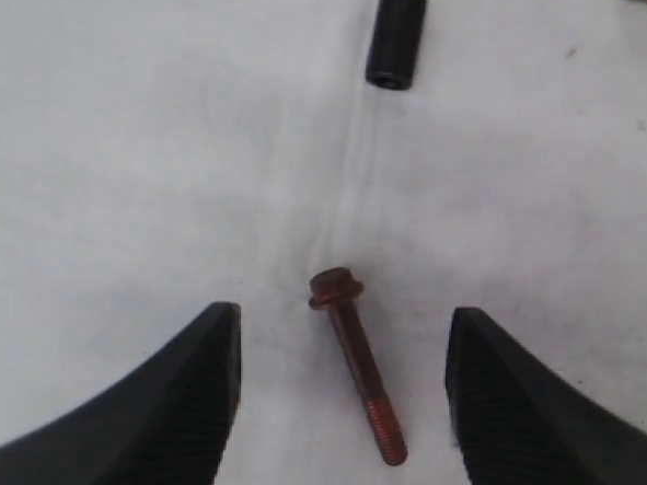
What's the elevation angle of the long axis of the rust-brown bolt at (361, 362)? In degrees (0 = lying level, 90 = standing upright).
8°
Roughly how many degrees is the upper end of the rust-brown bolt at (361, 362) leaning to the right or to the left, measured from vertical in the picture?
To the left by 20°
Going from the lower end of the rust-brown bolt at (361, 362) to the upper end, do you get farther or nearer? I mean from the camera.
Nearer
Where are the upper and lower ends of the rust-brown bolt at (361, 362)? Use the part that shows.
(327, 270) and (398, 464)
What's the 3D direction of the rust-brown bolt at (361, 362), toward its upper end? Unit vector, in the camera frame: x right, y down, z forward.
[-0.34, -0.91, -0.23]
